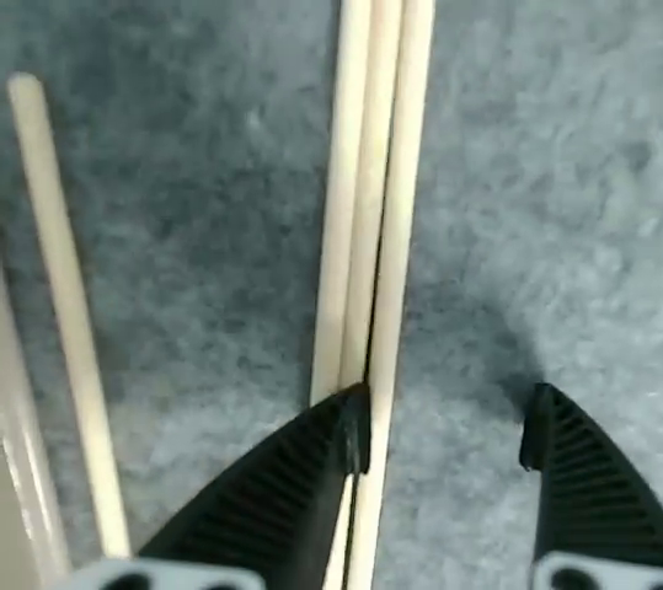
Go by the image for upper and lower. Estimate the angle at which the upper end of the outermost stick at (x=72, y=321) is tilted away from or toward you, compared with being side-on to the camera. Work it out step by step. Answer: Ends: upper (x=25, y=74); lower (x=120, y=558)
Axis, lower to upper (right, down, forward): [-0.09, -0.97, -0.21]
Result: Toward by 13°.
